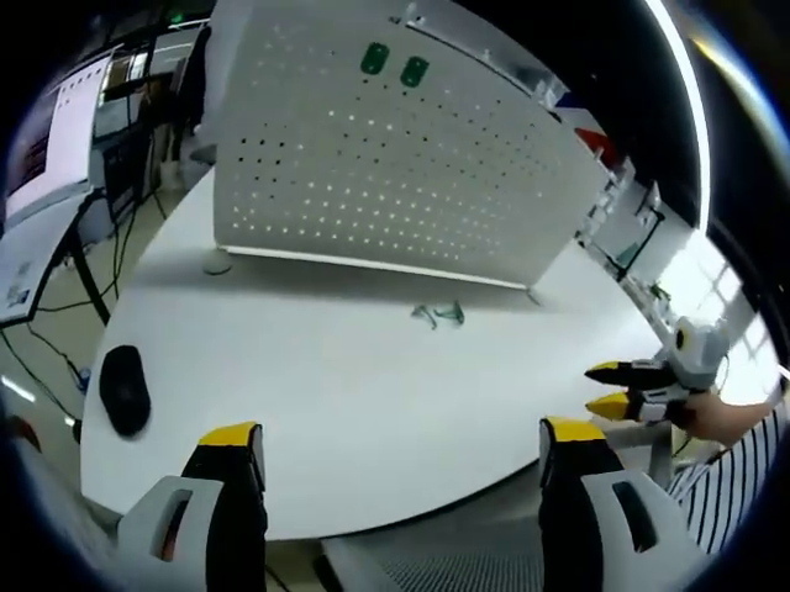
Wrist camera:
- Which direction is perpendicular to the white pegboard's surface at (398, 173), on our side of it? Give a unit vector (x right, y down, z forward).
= [0.24, 0.71, -0.66]
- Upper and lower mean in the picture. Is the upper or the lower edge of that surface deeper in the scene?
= lower
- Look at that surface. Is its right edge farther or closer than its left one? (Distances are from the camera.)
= farther
